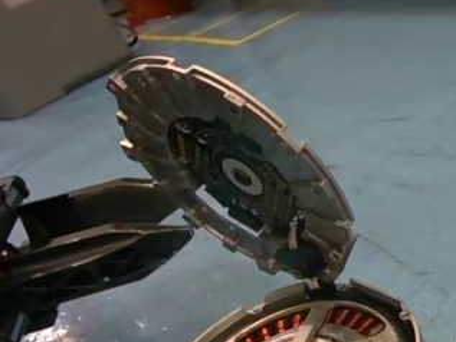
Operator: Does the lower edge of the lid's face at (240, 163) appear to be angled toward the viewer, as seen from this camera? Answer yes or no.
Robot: no
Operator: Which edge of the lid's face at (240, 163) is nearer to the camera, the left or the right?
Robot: right
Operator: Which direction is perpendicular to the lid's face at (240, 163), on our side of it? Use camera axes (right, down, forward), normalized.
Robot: [-0.63, 0.61, -0.49]
